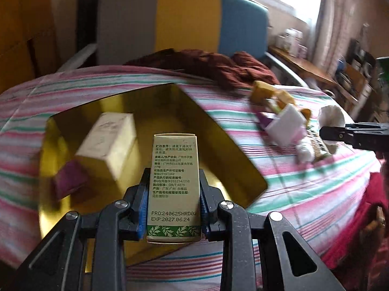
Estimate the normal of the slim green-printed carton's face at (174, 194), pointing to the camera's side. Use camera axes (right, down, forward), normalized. (0.12, -0.49, -0.86)
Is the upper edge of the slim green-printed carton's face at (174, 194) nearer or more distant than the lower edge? more distant
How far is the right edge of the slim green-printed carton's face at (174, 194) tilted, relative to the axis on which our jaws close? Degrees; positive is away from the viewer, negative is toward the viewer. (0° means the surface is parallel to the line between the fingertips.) 0
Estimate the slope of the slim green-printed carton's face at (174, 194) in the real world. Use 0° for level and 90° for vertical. 12°
